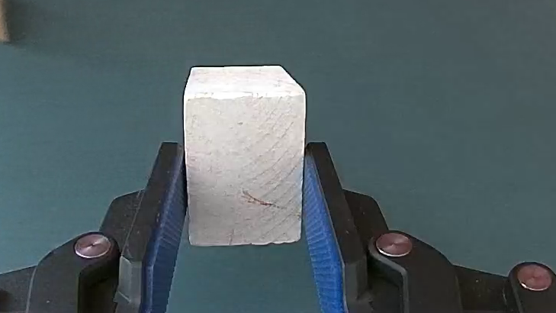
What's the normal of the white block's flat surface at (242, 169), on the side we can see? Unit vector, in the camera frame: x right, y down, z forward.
[0.12, 0.35, -0.93]

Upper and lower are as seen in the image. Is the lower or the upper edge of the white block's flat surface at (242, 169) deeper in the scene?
the lower edge

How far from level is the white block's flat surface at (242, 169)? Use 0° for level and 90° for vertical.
51°

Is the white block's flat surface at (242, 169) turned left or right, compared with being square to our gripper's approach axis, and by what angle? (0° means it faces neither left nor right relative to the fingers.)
right by 3°

